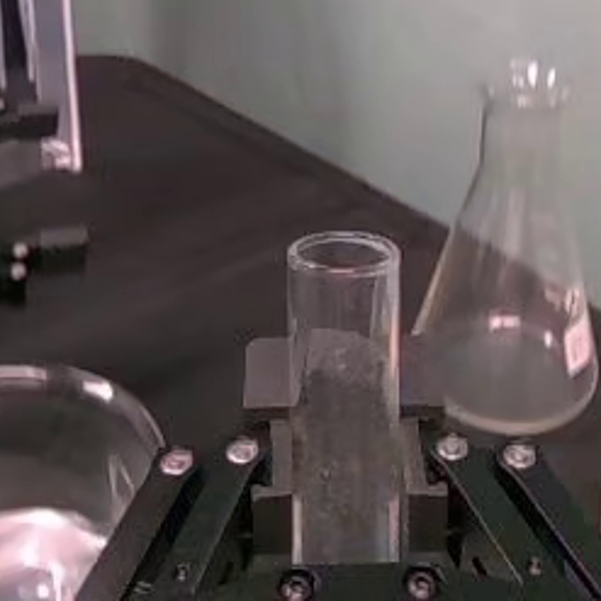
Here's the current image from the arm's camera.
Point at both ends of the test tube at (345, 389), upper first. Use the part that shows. (339, 232) and (352, 564)
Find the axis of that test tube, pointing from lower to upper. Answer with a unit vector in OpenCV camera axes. (-0.03, -0.99, -0.17)
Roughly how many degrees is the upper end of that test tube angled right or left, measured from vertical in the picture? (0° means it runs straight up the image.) Left by 2 degrees
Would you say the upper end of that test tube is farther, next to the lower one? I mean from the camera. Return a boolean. False
